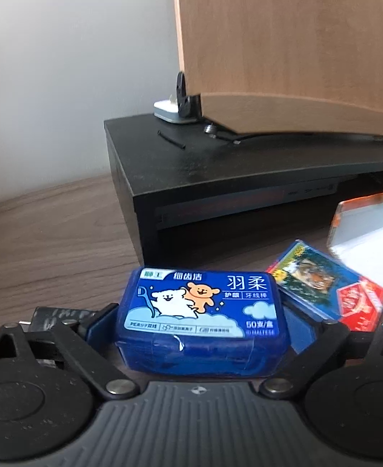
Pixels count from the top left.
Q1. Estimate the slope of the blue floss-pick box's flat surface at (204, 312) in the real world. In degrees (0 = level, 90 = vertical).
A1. 5 deg.

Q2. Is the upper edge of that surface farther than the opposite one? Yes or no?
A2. Yes.

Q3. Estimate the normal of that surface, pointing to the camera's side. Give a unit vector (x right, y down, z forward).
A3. (-0.02, -0.83, -0.56)

